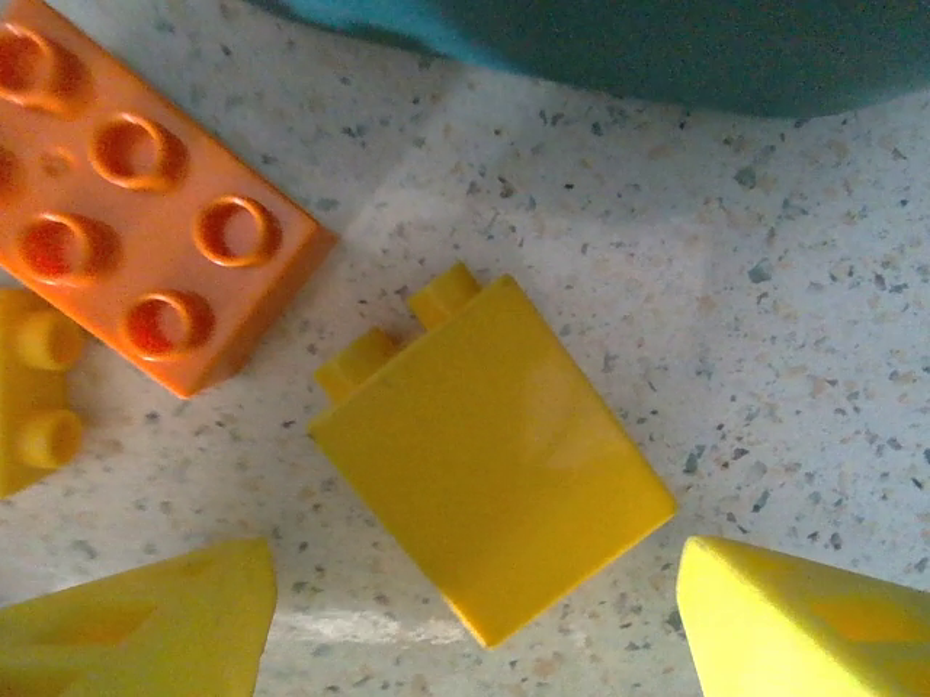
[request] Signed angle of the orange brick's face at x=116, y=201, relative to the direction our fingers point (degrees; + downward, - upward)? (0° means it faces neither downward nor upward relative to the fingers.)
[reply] -18
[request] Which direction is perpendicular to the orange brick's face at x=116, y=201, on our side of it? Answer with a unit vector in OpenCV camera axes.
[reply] (0.05, 0.13, -0.99)
